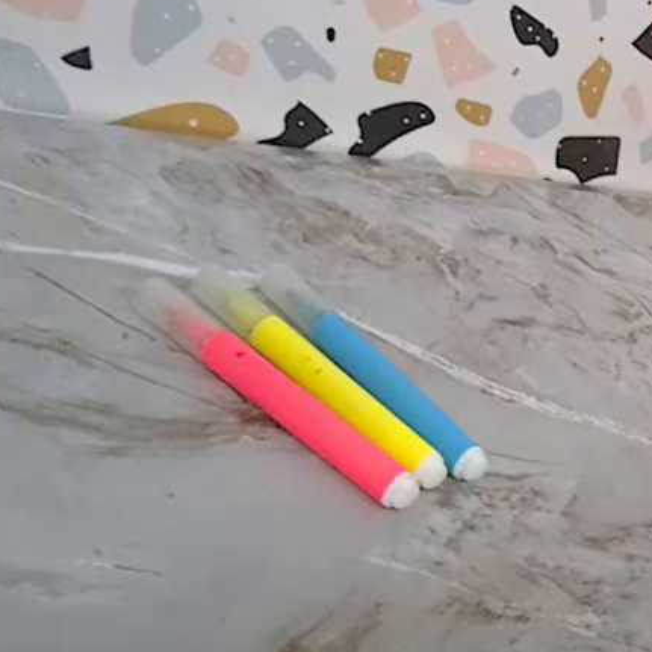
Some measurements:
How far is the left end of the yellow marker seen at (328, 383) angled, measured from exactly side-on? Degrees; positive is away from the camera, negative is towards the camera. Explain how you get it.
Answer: Ends: left (196, 273); right (444, 480)
Axis, right to left (right, down, forward): (-0.59, -0.51, 0.62)
Result: 37
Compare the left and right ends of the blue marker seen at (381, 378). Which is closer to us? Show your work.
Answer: Ends: left (265, 273); right (485, 471)
Axis, right to left (right, down, forward): (-0.54, -0.51, 0.67)
Result: Right
